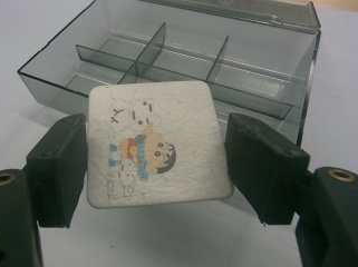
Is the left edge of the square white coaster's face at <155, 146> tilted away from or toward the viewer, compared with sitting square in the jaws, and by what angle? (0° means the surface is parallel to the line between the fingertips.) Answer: 0°.
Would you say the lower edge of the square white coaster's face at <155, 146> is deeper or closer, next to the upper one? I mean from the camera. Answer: Closer.
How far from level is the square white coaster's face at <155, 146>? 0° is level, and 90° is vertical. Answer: 11°.
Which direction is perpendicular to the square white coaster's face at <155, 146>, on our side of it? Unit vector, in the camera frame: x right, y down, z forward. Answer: (0.15, -0.41, -0.90)
